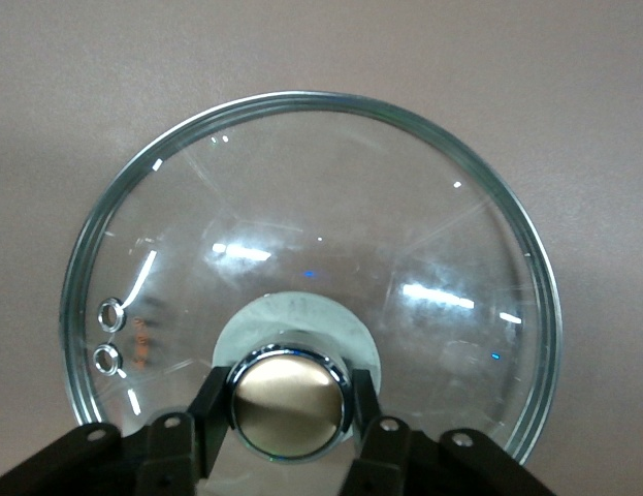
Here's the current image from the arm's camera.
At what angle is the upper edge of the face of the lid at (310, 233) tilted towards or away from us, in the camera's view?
4 degrees towards
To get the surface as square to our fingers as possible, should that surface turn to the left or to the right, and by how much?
turn it 2 degrees right
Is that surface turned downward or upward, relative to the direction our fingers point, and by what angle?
2 degrees down
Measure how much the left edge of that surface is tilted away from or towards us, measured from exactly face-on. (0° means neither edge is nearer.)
2 degrees away
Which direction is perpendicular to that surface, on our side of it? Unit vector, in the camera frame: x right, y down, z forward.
(-0.01, 0.11, -0.99)
